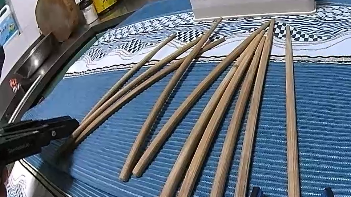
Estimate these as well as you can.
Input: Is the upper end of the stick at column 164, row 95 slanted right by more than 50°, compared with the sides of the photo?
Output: No.
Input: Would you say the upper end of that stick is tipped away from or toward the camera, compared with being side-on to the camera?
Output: Away.
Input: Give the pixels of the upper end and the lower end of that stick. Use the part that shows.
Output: column 221, row 18 and column 121, row 180
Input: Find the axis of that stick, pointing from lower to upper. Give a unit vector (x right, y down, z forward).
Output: x=0.42, y=-0.71, z=0.56
